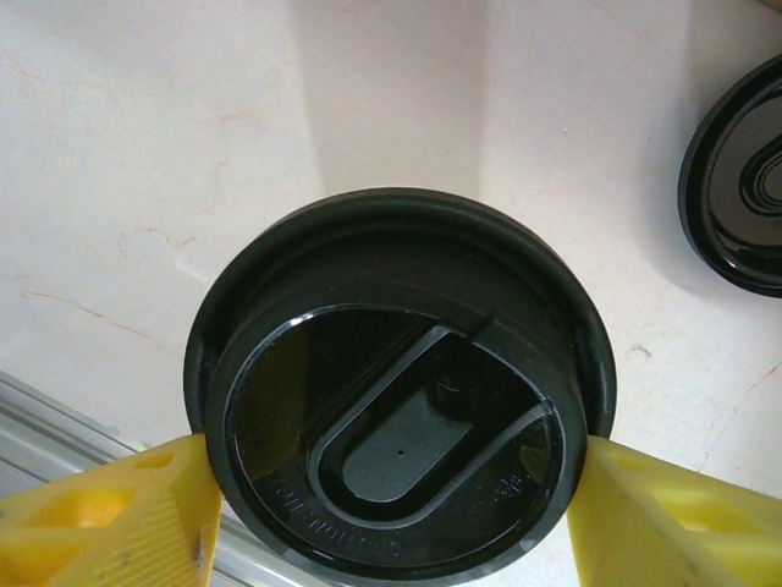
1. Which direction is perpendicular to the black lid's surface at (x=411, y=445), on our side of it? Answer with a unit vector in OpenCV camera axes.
(-0.03, 0.29, -0.96)
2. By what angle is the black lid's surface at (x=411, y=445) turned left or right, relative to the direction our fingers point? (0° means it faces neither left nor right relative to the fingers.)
2 degrees left
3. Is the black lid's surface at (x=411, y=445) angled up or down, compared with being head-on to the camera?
down
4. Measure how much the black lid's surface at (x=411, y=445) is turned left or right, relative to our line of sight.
0 degrees
